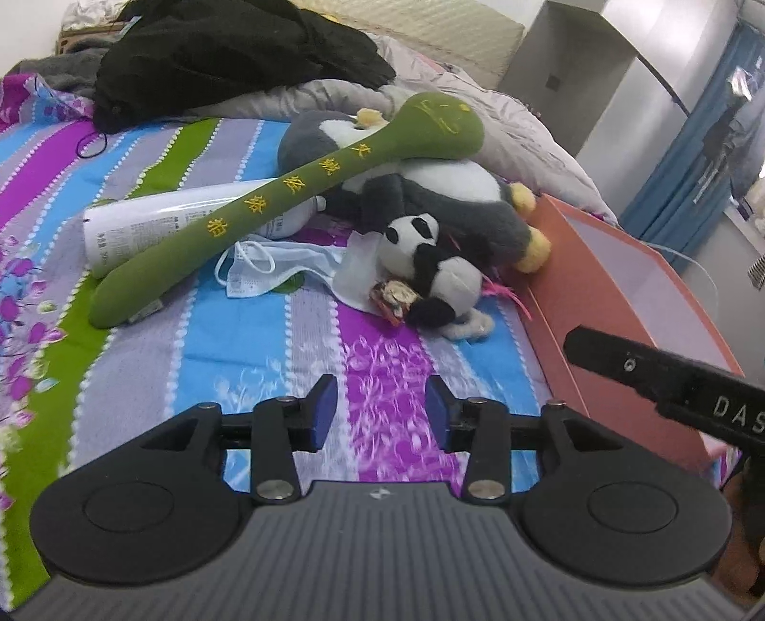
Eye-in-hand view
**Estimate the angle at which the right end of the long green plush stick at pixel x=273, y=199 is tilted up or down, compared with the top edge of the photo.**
Up by 29 degrees.

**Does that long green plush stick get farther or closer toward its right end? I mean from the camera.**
Farther.

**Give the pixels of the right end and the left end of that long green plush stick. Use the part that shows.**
x=476, y=109 and x=90, y=321

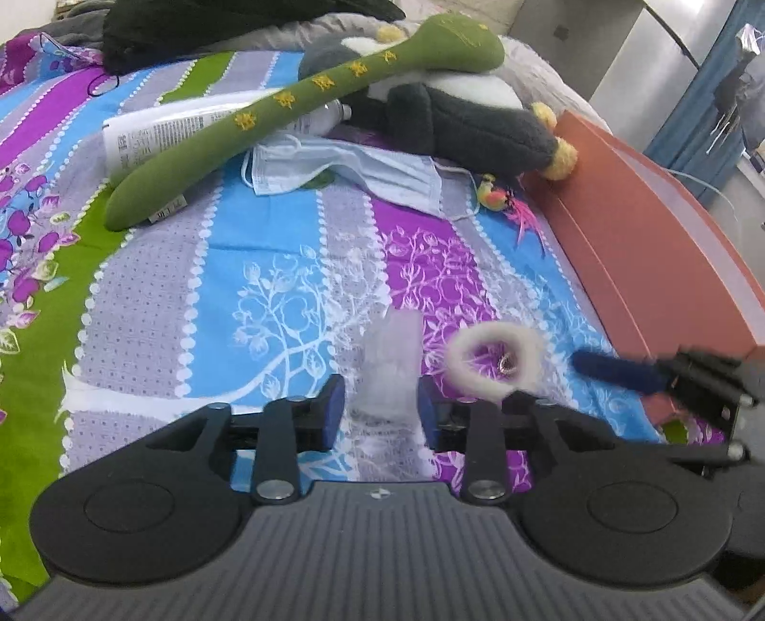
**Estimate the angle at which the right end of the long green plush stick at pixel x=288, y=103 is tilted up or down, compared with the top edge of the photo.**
Up by 27 degrees.

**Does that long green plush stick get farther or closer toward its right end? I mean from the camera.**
Farther.

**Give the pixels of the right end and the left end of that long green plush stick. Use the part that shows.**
x=496, y=28 and x=106, y=227

